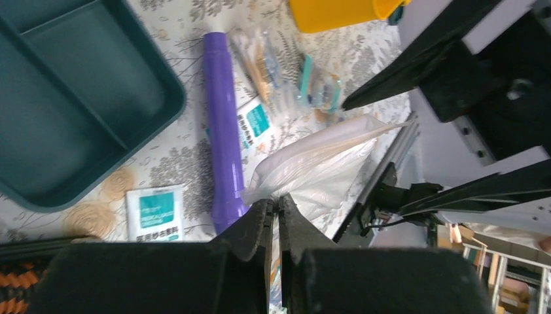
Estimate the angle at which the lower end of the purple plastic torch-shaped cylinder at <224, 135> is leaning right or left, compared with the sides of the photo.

5 degrees right

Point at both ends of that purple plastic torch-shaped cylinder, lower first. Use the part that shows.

<232, 232> and <215, 32>

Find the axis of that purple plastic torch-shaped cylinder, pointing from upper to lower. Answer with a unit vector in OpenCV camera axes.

x=0.06, y=0.99, z=0.11

